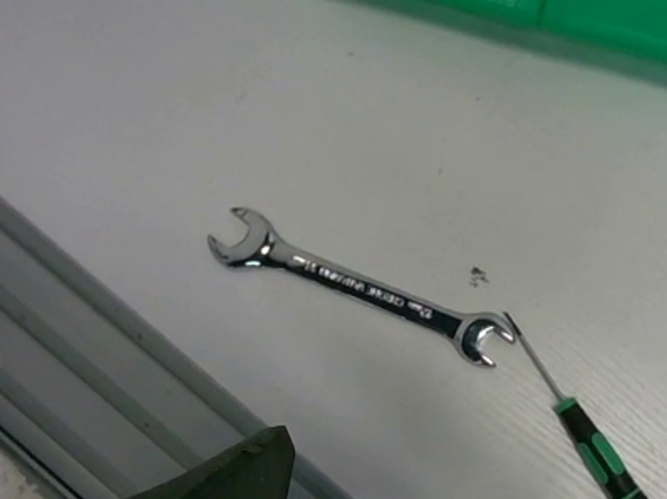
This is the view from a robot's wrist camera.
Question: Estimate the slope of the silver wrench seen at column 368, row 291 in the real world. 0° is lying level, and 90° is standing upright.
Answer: 0 degrees

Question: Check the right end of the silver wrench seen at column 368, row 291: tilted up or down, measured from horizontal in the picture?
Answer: down

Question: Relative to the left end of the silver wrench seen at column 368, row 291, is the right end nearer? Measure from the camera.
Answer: yes

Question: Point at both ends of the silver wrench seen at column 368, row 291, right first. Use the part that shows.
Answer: column 510, row 349 and column 212, row 226

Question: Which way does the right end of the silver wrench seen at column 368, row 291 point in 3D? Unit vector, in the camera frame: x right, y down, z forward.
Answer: x=0.89, y=0.36, z=-0.30

